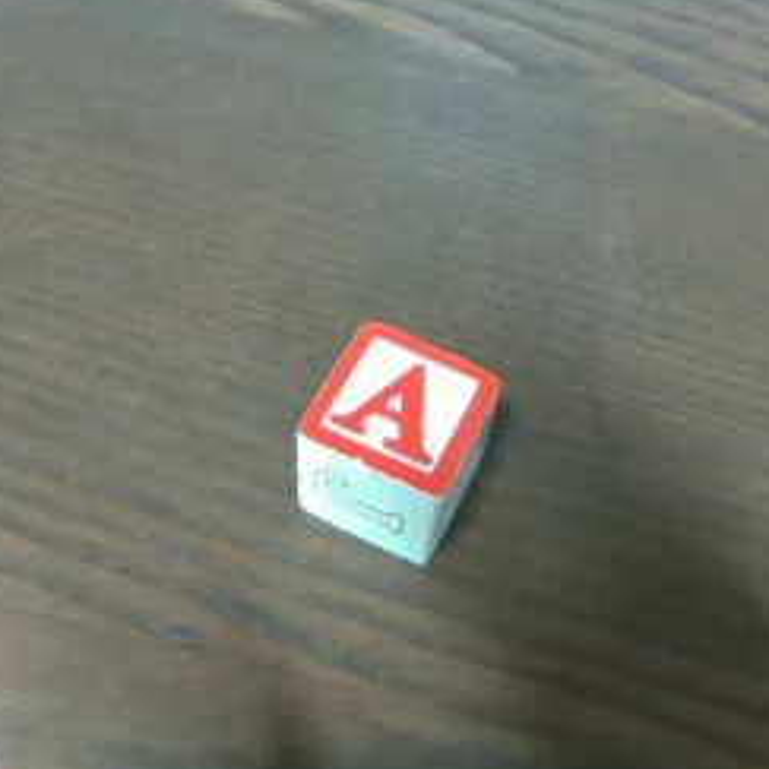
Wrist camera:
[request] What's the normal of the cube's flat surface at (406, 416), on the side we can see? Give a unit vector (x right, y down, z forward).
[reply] x=0.05, y=-0.54, z=-0.84
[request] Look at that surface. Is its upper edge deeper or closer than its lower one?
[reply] Deeper
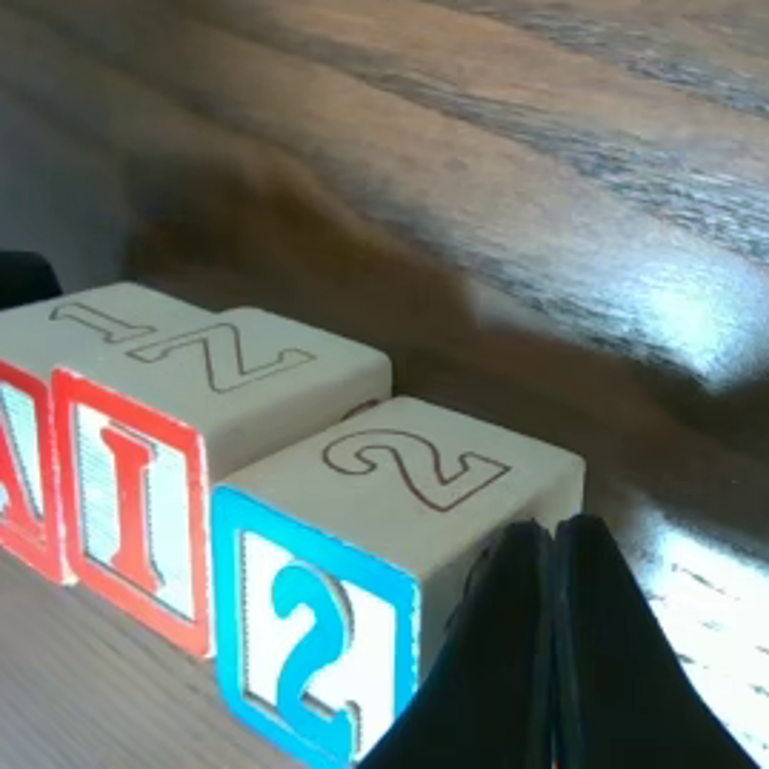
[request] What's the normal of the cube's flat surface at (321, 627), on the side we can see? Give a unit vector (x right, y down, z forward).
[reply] x=-0.66, y=0.28, z=-0.70
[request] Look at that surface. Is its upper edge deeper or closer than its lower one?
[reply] Closer
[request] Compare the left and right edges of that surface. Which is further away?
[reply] The left edge
